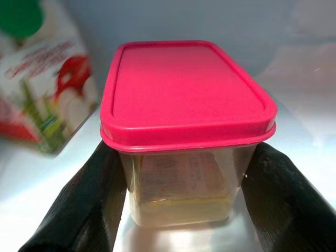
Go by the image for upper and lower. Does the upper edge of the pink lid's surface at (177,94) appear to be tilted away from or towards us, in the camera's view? Away
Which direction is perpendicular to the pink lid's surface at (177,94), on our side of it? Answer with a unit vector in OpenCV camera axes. (0.00, -0.81, -0.59)
